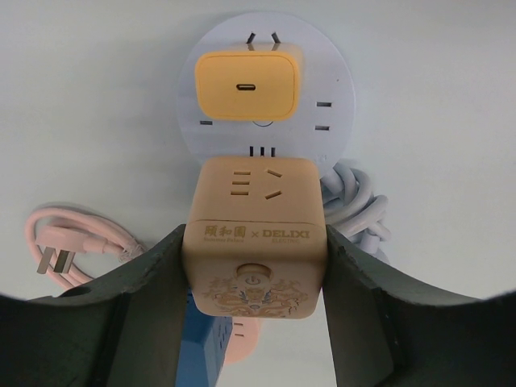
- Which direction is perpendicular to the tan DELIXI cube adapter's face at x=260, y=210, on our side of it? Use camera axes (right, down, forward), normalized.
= (0.00, -0.66, -0.75)
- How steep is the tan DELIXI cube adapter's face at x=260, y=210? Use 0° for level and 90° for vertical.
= 69°.
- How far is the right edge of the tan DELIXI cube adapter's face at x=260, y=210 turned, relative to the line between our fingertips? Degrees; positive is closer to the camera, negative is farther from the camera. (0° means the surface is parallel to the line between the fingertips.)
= -1
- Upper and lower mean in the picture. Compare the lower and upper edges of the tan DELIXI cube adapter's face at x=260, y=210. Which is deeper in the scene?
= The upper edge.
